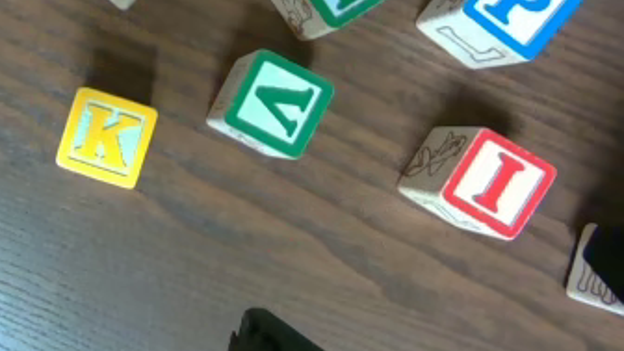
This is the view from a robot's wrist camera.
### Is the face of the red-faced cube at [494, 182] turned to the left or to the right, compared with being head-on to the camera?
right

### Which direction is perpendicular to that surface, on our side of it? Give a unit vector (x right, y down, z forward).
x=0.34, y=0.08, z=-0.94

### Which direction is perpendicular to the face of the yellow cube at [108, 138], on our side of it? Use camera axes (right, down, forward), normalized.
x=0.34, y=0.09, z=-0.94

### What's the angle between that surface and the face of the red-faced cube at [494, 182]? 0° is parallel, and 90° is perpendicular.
1 degree

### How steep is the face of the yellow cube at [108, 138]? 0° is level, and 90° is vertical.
1 degree

